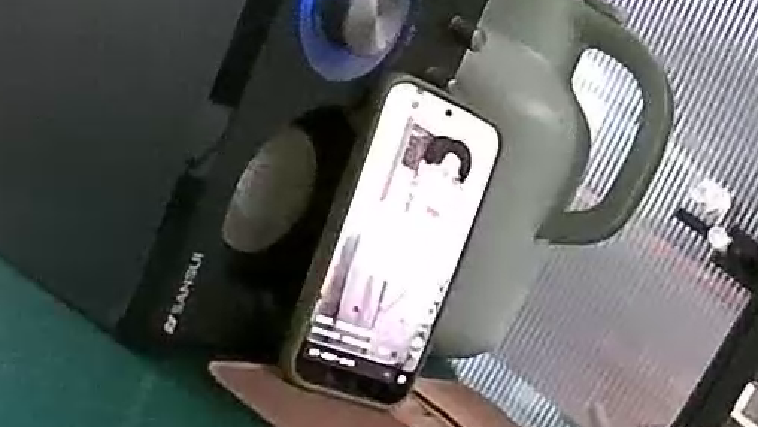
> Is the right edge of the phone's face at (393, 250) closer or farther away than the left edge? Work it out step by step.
Normal (right, down, forward): (0.58, 0.25, -0.78)
Result: Farther away.
